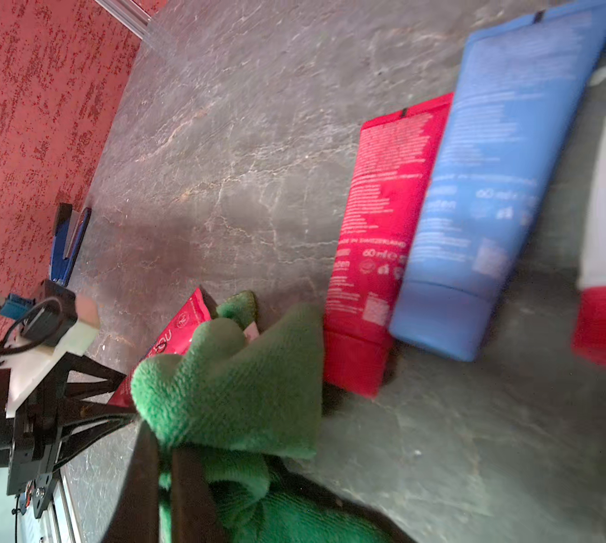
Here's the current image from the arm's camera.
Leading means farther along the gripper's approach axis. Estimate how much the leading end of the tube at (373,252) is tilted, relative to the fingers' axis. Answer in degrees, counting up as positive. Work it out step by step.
Ends: upper (405,97); lower (344,389)
Axis, lower to upper (right, down, forward): (0.23, -0.92, 0.33)
Fingers: (-0.36, -0.46, 0.81)
Result: 50
